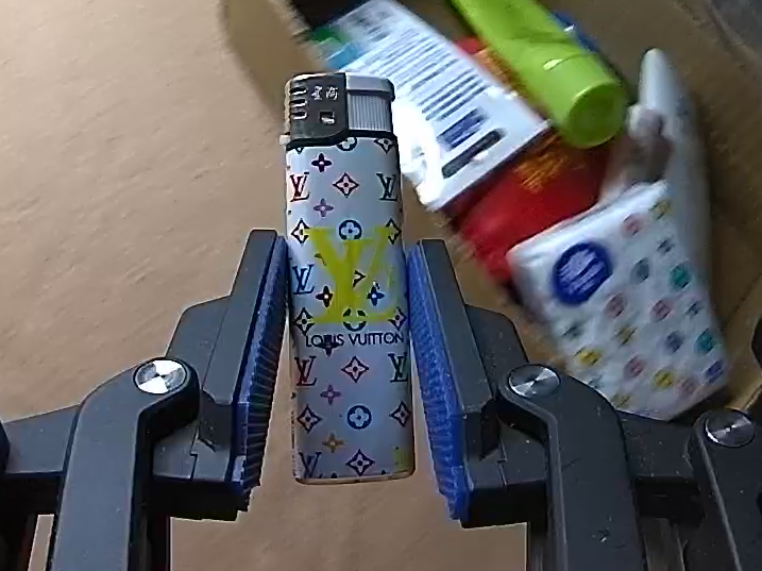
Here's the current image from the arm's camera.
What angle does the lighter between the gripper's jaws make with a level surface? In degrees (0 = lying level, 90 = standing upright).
11 degrees
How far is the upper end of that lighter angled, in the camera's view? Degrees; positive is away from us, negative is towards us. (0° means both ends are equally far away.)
8
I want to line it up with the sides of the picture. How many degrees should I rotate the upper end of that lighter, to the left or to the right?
turn it 3 degrees right
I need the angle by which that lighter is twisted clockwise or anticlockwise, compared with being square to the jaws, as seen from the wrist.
4 degrees anticlockwise
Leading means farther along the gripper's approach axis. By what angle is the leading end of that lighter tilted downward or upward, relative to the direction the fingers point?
50 degrees up
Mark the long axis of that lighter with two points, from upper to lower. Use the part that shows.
(335, 74) and (358, 481)
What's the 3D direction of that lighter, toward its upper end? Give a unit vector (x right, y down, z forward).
(-0.07, -0.99, 0.11)
